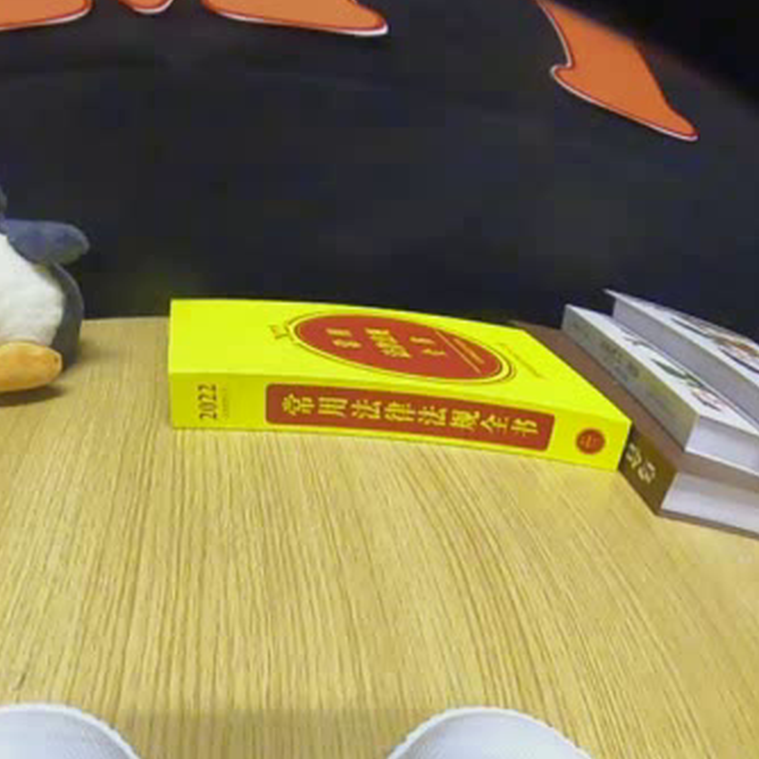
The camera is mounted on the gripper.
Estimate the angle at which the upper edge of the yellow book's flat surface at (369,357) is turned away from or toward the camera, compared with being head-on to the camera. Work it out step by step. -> Normal (right, down, forward): (0.12, -0.92, -0.37)
Result: away by 70°
